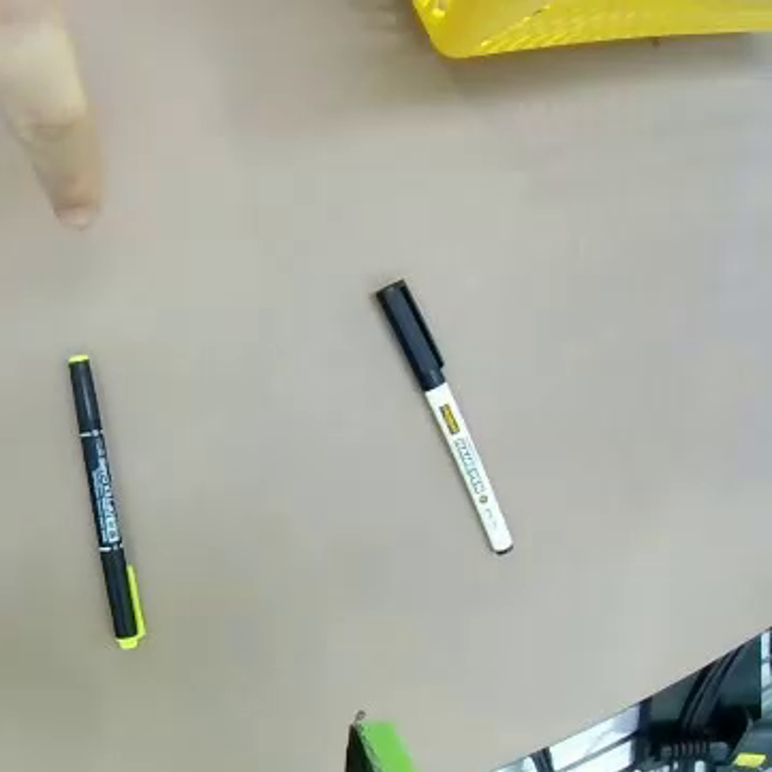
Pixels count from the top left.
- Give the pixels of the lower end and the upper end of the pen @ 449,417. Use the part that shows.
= 504,553 and 387,285
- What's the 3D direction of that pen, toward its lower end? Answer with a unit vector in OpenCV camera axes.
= (0.42, 0.89, 0.16)
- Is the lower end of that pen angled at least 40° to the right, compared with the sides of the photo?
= Nope.
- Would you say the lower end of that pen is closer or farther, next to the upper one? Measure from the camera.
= Farther.
